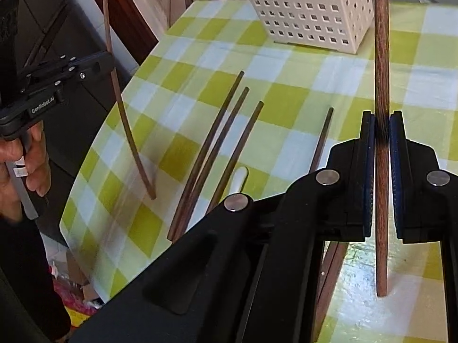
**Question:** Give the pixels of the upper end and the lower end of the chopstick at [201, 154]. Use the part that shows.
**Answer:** [243, 70] and [169, 240]

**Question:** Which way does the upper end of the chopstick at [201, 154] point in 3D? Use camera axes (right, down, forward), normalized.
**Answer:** (0.39, -0.90, 0.18)

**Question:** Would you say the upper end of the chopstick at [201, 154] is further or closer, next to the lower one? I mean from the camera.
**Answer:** further

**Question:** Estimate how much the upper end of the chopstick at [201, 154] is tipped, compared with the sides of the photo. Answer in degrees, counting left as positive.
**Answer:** -24

